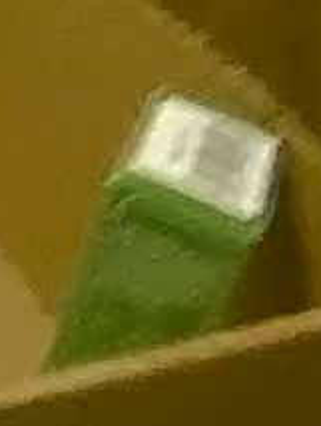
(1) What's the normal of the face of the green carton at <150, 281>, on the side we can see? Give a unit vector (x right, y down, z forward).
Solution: x=-0.15, y=0.25, z=-0.96
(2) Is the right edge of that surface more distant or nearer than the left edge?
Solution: nearer
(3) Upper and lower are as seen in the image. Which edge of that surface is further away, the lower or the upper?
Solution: lower
